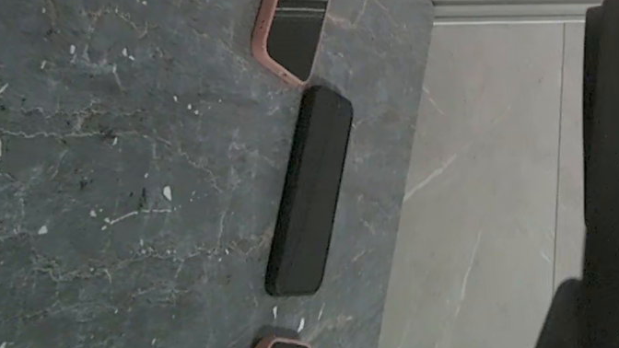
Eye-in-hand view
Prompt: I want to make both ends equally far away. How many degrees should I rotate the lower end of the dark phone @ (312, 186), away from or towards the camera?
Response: turn it 3 degrees away from the camera

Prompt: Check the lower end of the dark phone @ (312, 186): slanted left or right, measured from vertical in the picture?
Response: left

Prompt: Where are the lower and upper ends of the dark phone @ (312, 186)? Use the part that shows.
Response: (293, 295) and (329, 86)

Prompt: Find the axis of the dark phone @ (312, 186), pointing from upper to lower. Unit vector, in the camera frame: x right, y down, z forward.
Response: [-0.11, 0.99, -0.07]

